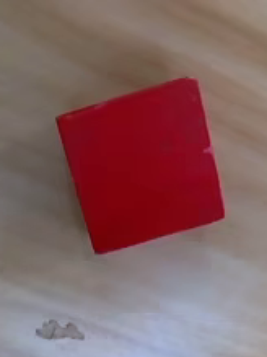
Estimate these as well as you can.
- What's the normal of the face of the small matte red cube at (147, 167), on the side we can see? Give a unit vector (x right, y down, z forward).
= x=0.07, y=0.06, z=-1.00
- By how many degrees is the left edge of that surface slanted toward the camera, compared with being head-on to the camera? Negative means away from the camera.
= 5
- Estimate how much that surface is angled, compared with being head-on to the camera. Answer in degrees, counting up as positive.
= -2
